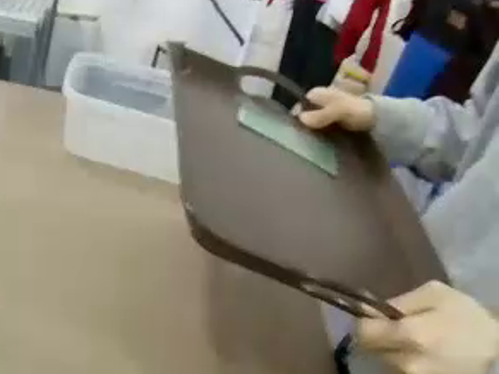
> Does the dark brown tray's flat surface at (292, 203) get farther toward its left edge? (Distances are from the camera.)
no
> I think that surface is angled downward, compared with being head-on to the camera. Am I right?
no
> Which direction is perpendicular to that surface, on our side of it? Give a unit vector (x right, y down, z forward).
x=0.48, y=-0.77, z=-0.42
